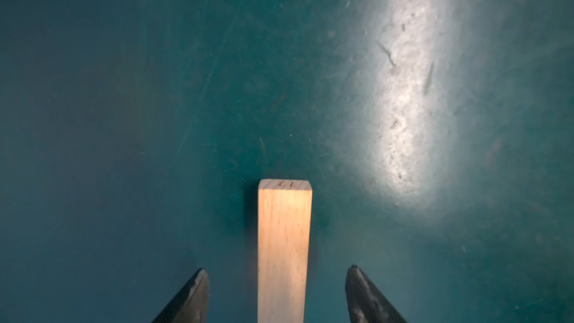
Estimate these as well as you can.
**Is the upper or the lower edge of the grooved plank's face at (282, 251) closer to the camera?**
the upper edge

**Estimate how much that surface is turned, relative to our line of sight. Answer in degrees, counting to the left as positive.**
-1

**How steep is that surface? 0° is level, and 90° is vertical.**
3 degrees

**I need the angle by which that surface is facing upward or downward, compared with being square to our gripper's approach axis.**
16 degrees upward

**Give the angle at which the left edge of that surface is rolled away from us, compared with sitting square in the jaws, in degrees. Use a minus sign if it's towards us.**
1

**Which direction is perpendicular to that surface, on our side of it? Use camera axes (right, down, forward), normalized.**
(0.04, 0.20, -0.98)

